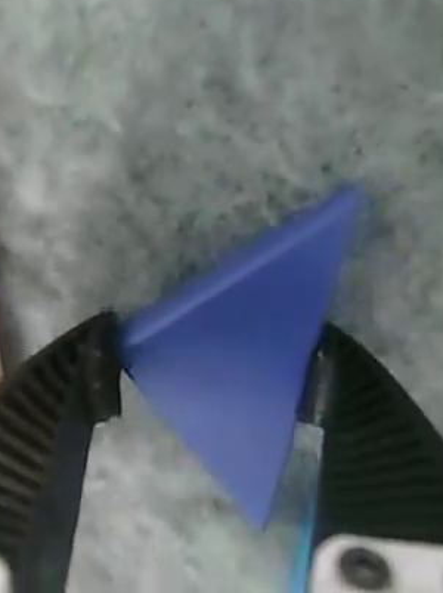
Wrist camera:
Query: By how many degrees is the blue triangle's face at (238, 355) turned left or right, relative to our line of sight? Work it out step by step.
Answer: Normal (right, down, forward): (0.02, 0.45, -0.89)
Result: 3 degrees right.
